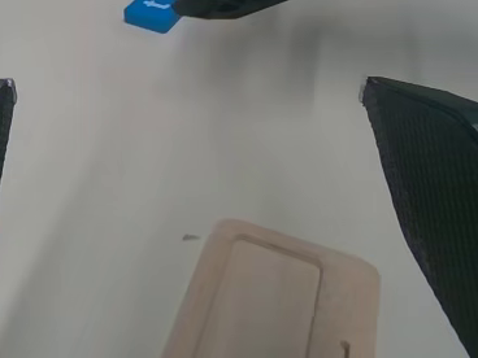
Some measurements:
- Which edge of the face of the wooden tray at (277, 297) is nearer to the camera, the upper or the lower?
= lower
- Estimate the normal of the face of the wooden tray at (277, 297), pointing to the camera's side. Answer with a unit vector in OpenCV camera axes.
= (0.05, -0.66, -0.75)
